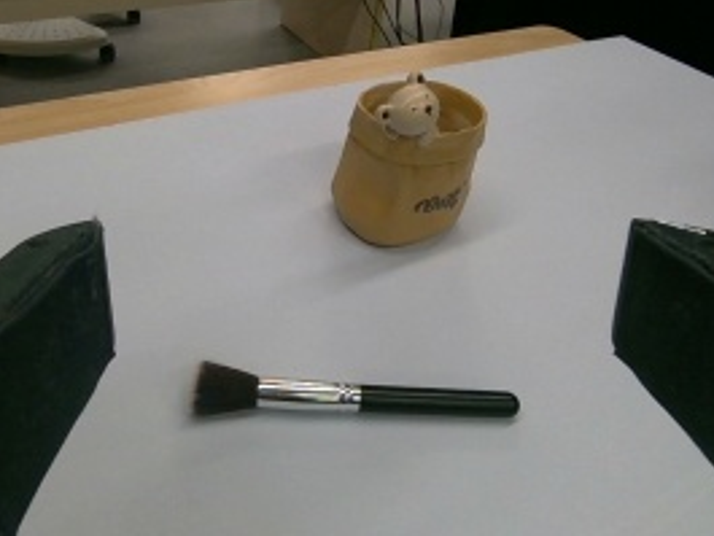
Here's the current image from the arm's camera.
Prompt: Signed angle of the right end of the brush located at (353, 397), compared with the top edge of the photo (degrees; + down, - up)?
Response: 3

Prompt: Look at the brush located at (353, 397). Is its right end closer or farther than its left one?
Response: farther

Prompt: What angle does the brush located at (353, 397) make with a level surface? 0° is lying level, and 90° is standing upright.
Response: 1 degree

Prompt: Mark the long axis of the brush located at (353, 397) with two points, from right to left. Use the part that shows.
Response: (518, 405) and (195, 388)

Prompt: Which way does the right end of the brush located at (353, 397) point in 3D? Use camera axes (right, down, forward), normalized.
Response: x=0.99, y=0.06, z=0.14

